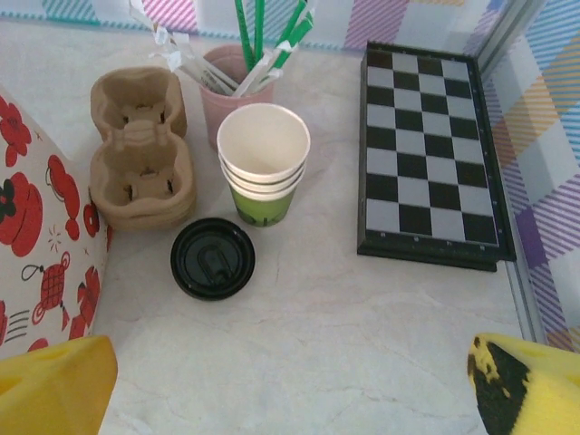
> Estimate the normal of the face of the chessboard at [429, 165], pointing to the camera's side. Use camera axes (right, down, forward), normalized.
[0.08, -0.45, -0.89]
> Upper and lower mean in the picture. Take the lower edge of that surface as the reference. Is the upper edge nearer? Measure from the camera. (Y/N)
N
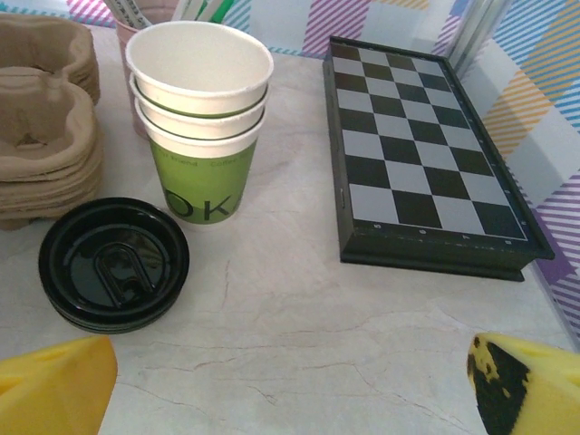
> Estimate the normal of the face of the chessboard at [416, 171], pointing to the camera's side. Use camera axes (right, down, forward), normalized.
[0.18, -0.62, -0.76]
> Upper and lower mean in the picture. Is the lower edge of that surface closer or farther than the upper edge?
Closer
